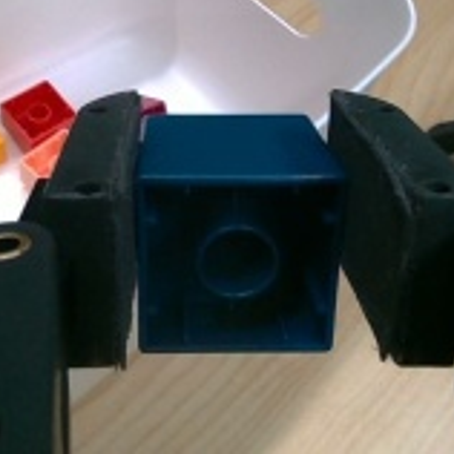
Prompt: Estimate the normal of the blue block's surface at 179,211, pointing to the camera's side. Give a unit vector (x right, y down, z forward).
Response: (0.15, 0.45, -0.88)

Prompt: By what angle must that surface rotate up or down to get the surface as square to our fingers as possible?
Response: Turn it down by 2 deg.

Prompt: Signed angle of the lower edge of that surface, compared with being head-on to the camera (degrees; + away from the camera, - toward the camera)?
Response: 25

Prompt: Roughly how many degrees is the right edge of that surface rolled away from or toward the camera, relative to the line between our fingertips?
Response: Away by 4 deg.

